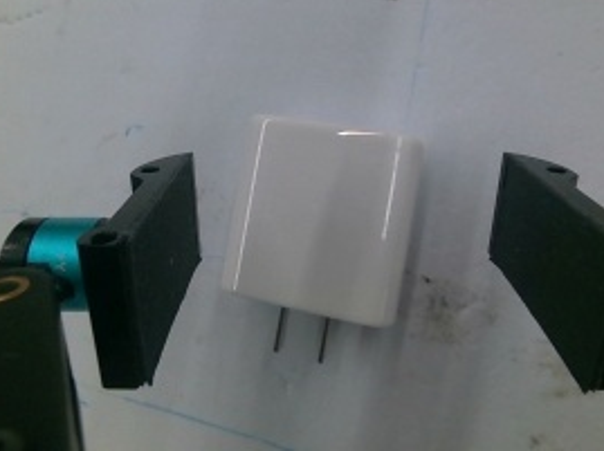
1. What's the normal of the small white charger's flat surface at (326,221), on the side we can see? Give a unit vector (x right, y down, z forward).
(-0.23, 0.03, -0.97)
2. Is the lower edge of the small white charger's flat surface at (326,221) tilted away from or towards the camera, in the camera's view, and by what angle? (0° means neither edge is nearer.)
1 degree away from the camera
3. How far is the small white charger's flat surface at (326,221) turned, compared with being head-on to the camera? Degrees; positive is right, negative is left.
-11
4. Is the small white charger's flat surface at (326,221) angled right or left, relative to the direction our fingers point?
left
